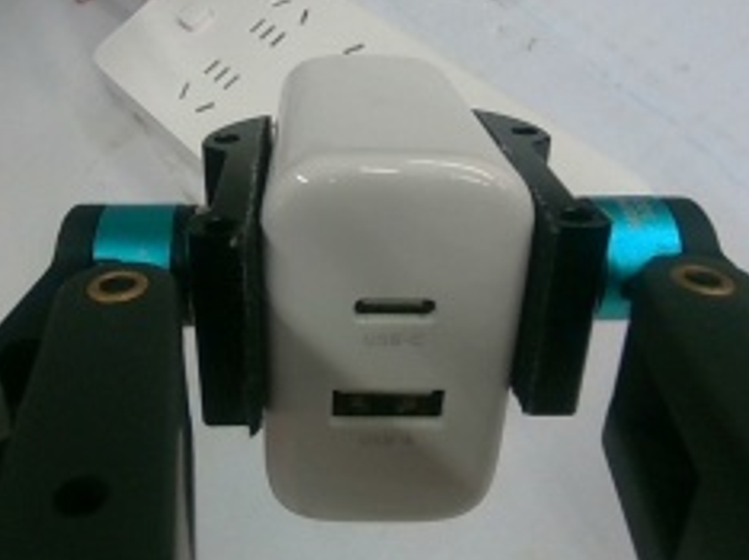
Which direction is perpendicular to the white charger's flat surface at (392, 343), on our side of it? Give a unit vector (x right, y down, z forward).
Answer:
(0.08, 0.45, -0.89)
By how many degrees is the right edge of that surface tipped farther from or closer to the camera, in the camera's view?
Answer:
farther by 7 deg
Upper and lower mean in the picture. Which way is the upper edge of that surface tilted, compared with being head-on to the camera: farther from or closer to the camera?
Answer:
closer
